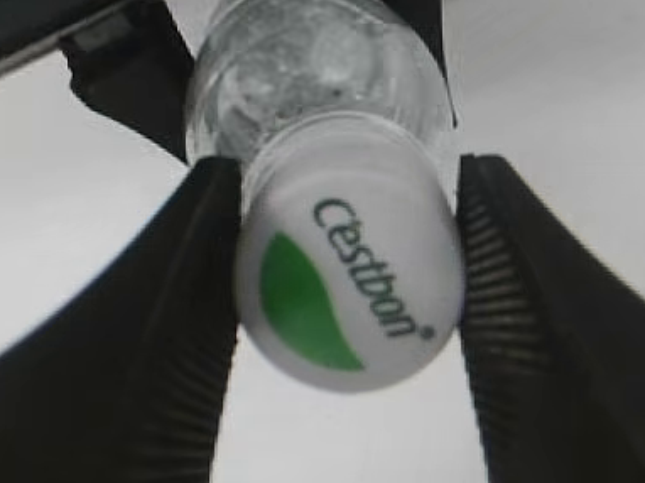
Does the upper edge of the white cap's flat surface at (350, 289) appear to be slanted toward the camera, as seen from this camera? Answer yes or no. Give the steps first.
Normal (right, down, forward): x=-0.01, y=0.43, z=-0.91
Result: yes

